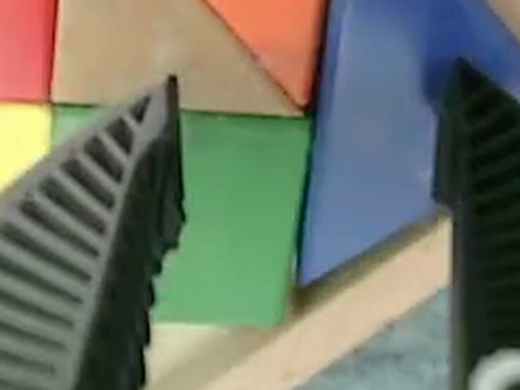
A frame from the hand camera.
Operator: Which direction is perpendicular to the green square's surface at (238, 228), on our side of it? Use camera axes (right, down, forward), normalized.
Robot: x=0.00, y=0.56, z=-0.83
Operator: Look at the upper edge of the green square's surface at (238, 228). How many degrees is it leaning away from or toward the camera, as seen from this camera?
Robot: 36° toward the camera
